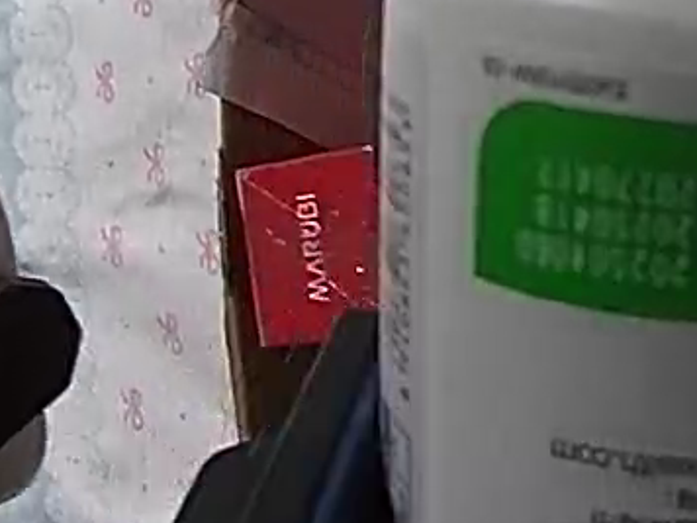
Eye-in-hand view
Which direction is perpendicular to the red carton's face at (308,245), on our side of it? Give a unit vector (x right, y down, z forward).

x=-0.61, y=0.06, z=-0.79

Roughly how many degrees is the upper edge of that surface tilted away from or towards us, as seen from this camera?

Towards by 4 deg.

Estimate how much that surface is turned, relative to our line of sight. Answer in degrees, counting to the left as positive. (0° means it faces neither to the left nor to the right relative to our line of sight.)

40

